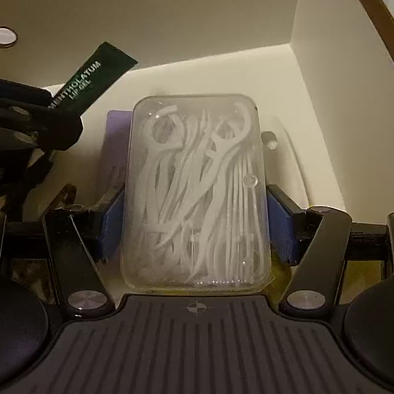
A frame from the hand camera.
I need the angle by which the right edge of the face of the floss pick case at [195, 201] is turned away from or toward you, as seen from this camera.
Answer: Toward me by 4°
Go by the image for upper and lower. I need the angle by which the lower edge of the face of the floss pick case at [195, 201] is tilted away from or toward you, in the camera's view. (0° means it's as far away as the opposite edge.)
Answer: Toward me by 17°
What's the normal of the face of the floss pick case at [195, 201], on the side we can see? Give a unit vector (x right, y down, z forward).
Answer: (-0.06, -0.30, -0.95)
